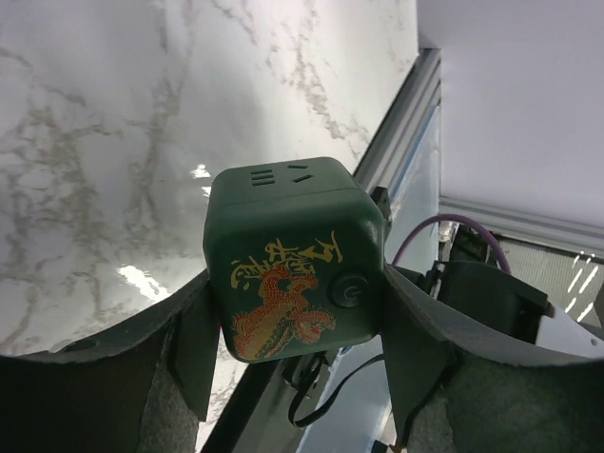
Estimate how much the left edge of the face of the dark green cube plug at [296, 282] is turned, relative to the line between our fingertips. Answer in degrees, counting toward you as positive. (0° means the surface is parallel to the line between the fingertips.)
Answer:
7
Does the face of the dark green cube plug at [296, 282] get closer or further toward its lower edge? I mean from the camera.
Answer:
Further
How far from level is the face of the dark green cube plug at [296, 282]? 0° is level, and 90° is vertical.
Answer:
51 deg
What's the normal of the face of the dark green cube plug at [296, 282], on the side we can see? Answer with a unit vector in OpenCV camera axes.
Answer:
x=0.11, y=0.38, z=-0.92
